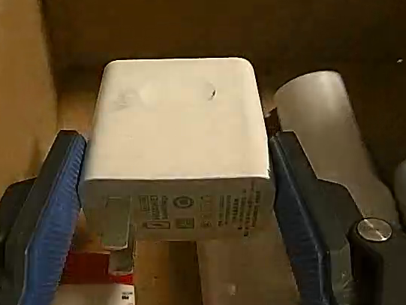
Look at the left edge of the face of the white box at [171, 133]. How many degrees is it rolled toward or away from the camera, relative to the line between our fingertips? 2 degrees away from the camera.
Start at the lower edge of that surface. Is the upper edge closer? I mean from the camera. No.
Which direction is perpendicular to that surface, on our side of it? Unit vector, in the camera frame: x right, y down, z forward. [0.03, -0.61, -0.79]
